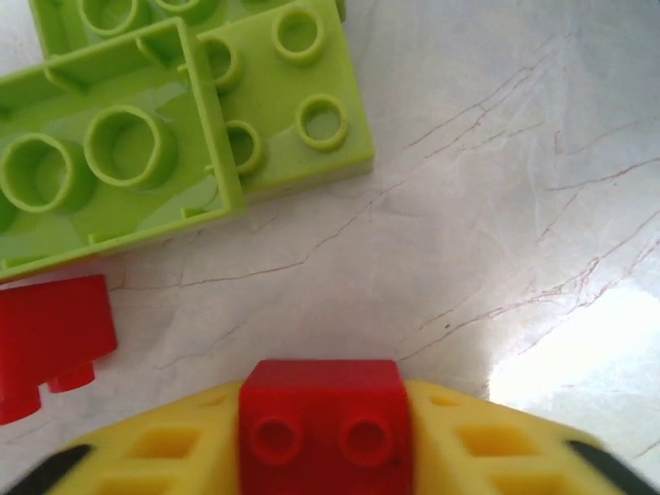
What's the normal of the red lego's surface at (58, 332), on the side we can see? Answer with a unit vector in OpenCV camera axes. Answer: (0.98, -0.18, -0.11)
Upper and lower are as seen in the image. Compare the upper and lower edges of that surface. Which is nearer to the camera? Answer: lower
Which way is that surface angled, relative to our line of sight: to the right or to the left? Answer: right
